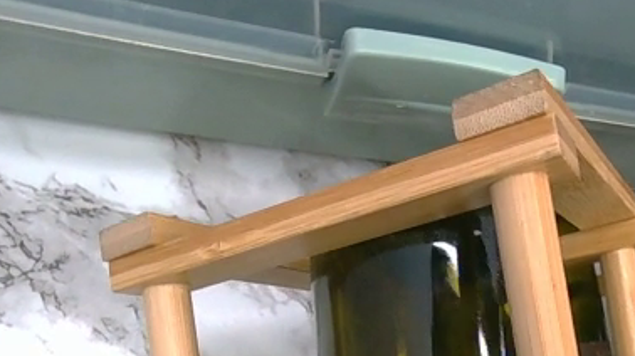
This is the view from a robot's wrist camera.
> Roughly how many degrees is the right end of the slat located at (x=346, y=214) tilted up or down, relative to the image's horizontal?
19° up
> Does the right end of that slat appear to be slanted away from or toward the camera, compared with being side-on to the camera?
toward
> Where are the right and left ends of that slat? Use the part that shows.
(x=572, y=139) and (x=115, y=292)
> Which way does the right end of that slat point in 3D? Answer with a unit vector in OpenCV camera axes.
[0.80, -0.31, -0.51]
